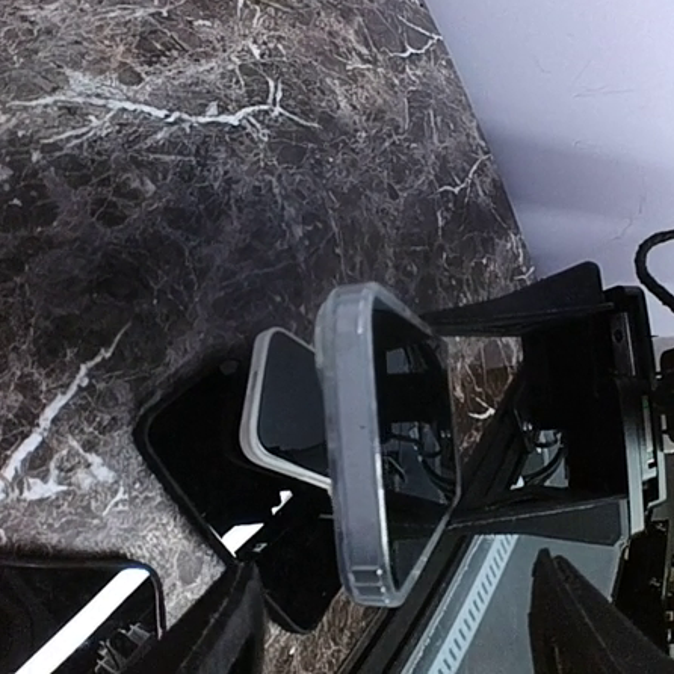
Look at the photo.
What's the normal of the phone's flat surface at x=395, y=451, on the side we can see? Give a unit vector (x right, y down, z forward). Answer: [0.95, -0.09, -0.31]
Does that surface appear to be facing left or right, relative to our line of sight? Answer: right
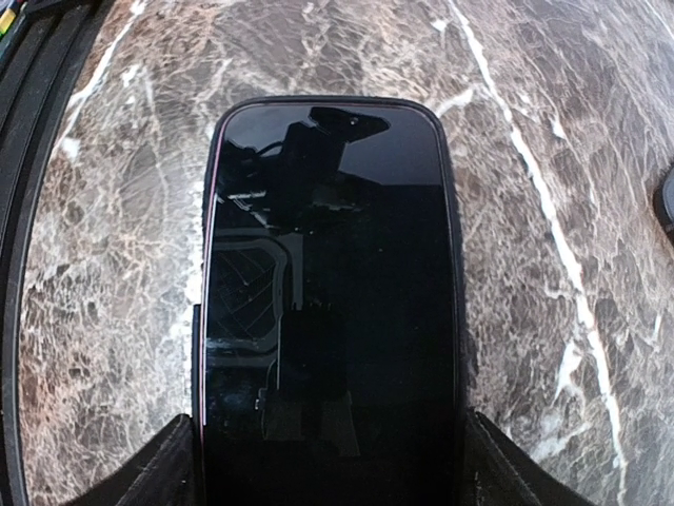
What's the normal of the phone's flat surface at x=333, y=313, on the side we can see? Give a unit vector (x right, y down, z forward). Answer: [0.08, -0.26, -0.96]
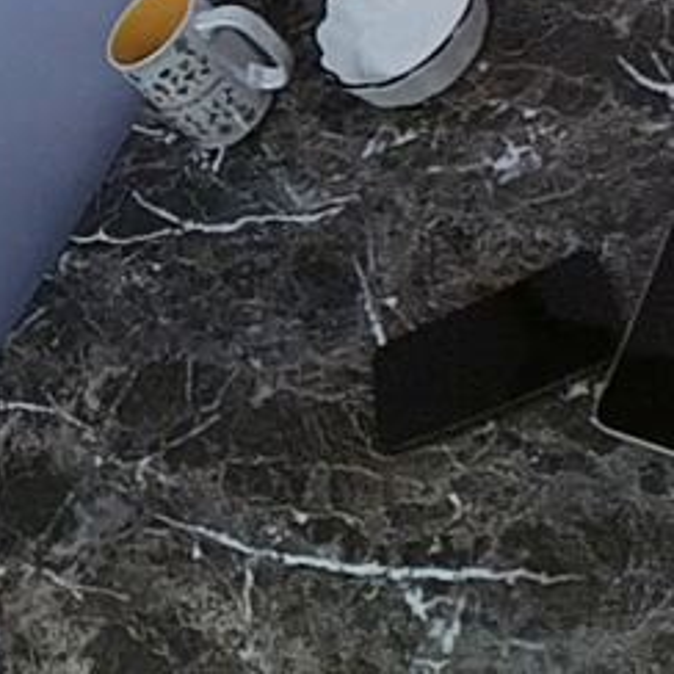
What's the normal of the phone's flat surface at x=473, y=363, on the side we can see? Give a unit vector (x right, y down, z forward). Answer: [-0.47, -0.43, -0.77]
